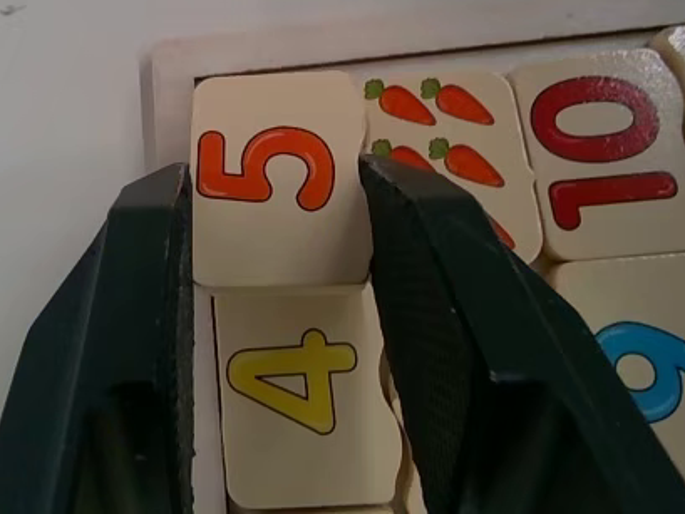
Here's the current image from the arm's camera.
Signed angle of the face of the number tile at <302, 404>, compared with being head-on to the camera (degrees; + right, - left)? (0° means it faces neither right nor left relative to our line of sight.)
0
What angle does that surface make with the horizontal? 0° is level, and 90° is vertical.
3 degrees
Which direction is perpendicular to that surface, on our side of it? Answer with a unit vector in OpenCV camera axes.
x=0.07, y=-0.05, z=-1.00
